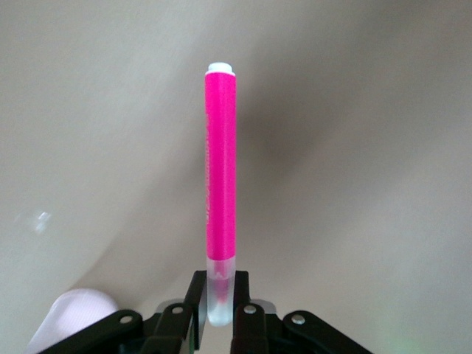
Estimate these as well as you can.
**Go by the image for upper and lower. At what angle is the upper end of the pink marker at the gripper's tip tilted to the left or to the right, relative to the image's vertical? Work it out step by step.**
Ends: upper (220, 62); lower (220, 325)
Result: 0 degrees

